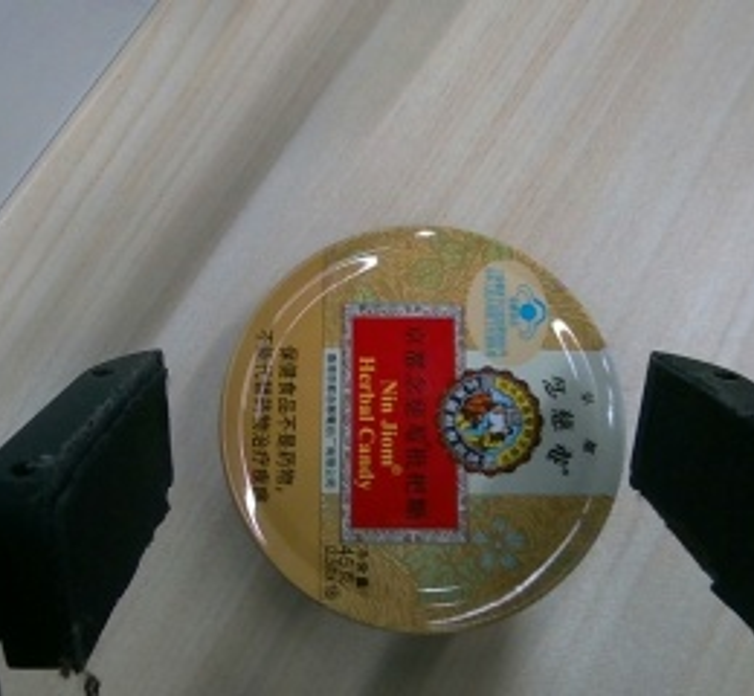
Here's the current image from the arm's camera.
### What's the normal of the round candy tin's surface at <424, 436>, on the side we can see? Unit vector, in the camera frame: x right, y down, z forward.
(0.05, -0.17, -0.98)

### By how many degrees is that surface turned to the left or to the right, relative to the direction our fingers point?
right by 1°

